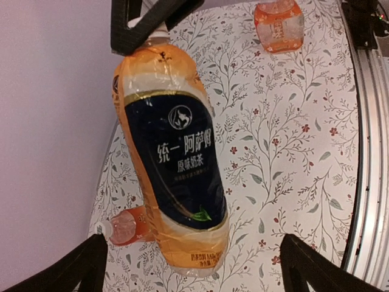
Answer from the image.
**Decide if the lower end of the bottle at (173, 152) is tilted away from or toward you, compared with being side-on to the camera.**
away

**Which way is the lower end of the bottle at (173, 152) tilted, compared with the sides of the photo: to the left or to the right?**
right

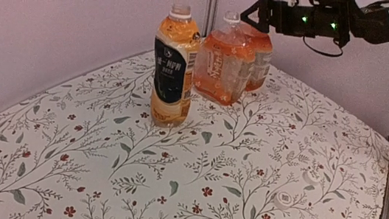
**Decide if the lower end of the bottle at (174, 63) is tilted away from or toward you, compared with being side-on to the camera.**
away

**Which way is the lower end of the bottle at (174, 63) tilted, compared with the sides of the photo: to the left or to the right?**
left

